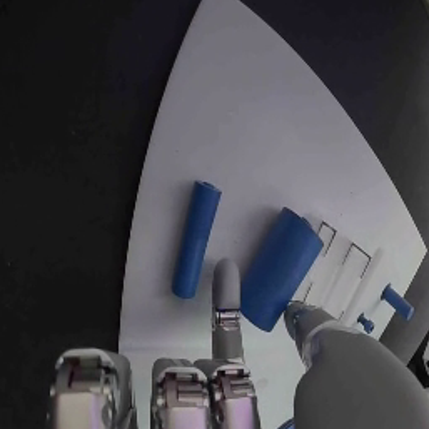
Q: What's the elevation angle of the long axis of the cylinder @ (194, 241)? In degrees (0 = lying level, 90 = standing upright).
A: 2°
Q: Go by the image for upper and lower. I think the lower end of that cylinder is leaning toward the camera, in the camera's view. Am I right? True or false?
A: False
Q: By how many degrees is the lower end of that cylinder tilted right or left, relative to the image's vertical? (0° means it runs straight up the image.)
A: 12° left
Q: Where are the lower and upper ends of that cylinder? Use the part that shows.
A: (183, 299) and (208, 182)
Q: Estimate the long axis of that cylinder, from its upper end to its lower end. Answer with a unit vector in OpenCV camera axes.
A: x=-0.29, y=0.94, z=0.18
